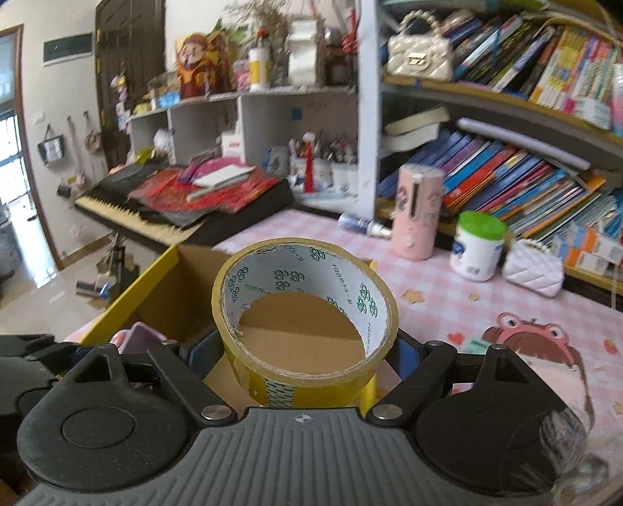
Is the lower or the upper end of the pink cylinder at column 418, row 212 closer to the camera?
The upper end

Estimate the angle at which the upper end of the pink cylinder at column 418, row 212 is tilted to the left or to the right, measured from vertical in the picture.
7° to the right

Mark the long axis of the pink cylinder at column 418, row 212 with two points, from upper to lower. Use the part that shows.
column 423, row 164 and column 411, row 260

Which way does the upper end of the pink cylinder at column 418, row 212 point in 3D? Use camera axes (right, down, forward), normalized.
(-0.02, -0.88, -0.48)

